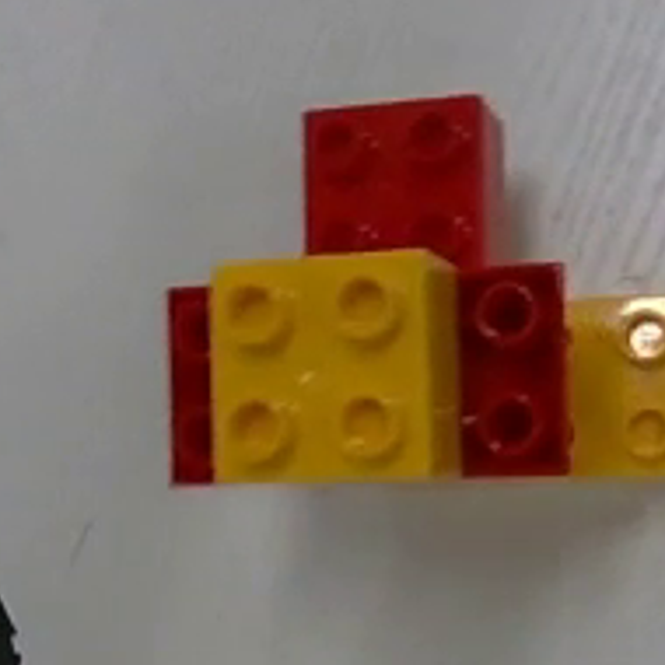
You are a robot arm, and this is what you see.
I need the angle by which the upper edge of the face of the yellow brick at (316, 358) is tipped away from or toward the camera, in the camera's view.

away by 4 degrees

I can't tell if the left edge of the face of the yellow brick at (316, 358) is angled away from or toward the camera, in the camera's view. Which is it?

away

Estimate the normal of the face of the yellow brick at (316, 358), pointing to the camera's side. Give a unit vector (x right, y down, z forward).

x=-0.27, y=-0.08, z=-0.96

